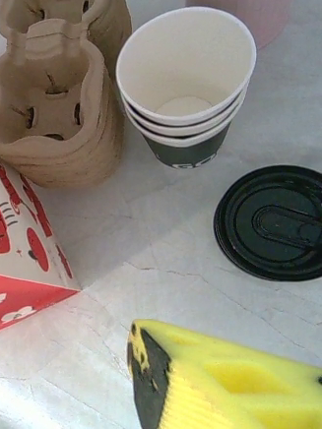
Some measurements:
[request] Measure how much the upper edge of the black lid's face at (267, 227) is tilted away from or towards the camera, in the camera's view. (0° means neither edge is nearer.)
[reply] Away from the camera by 4 degrees.
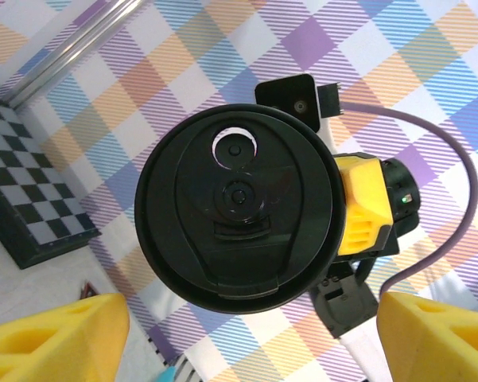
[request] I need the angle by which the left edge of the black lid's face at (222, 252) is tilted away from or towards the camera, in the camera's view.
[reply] Away from the camera by 6 degrees.
